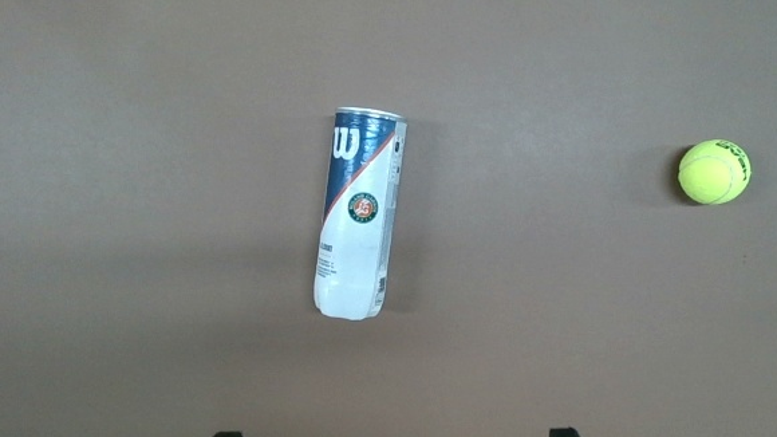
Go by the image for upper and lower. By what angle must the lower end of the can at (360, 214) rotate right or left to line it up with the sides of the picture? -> turn it right by 9°
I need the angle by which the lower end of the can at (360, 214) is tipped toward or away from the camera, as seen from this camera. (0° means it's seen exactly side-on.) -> away from the camera by 4°
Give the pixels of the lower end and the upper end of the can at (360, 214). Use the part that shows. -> (343, 317) and (377, 110)
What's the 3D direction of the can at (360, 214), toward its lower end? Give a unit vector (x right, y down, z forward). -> (-0.17, 0.98, 0.06)
